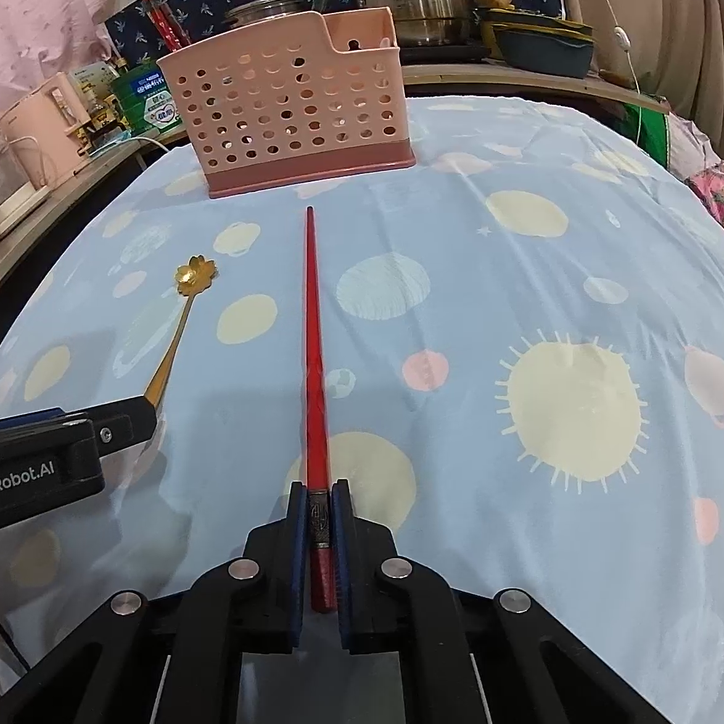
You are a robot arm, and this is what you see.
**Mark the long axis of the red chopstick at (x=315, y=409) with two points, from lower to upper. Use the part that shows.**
(x=323, y=612) and (x=309, y=206)

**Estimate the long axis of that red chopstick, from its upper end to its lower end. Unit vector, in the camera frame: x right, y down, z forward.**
(0.10, 0.73, -0.67)

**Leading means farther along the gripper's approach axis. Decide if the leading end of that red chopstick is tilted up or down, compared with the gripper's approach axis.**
up

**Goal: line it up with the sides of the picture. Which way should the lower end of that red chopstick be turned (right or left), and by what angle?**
turn it left by 2°

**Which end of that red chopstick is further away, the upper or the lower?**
upper

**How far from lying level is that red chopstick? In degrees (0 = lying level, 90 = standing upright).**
3°

